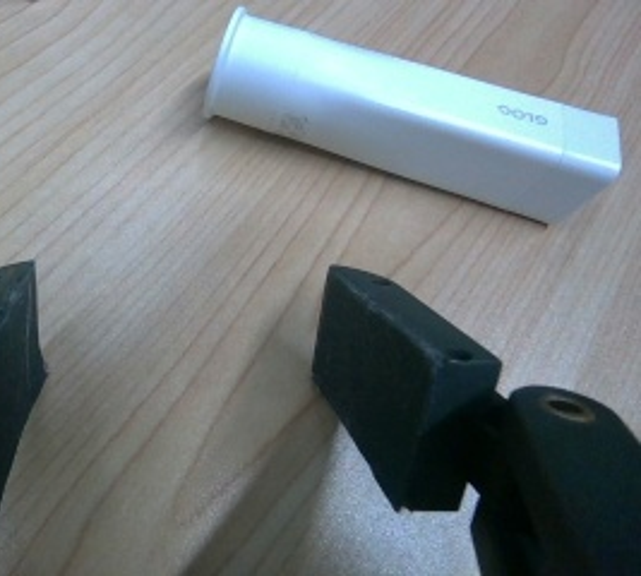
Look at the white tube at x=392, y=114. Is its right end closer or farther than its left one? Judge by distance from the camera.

Farther.

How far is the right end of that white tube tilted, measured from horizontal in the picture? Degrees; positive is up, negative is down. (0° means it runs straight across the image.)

-17

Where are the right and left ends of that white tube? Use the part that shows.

x=611, y=182 and x=216, y=58

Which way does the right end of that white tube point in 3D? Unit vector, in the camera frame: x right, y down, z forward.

x=0.91, y=0.35, z=0.20

